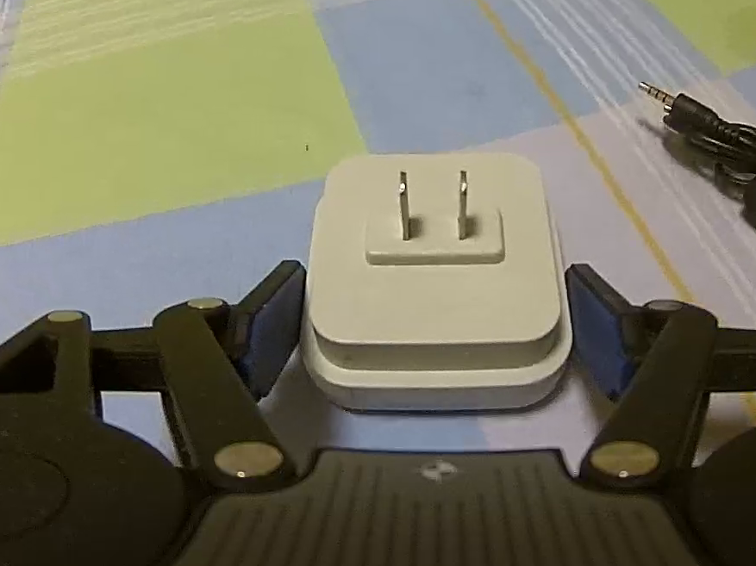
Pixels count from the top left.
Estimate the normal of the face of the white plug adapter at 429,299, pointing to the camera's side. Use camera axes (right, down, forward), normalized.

[-0.07, -0.49, -0.87]

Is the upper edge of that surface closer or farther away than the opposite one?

Farther away.

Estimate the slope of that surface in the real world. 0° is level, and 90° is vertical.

2 degrees.

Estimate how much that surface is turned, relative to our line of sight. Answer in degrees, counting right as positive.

-1

